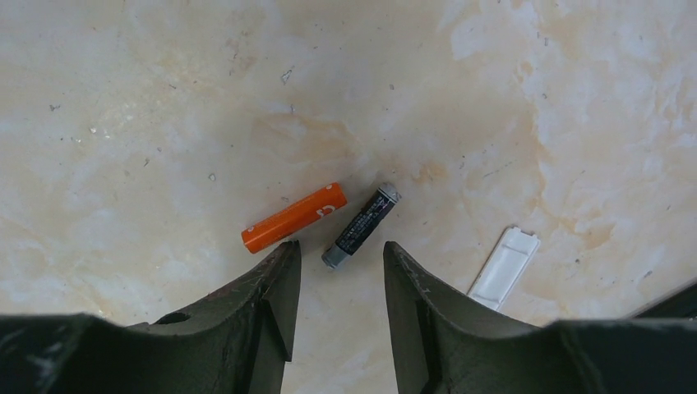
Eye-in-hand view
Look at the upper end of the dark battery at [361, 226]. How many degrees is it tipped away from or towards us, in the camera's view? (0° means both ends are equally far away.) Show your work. Ends: upper [395, 187]; lower [327, 265]
Axis, lower to upper (right, down, forward): (0.64, -0.76, -0.13)
Result: towards by 10°
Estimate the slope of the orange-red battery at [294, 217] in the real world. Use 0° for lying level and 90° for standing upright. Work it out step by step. Ends: right [342, 189]; left [245, 245]
Axis, left to right (right, down, forward): (0.87, -0.50, 0.00)
Up: (0.23, 0.35, -0.91)
Result: 2°
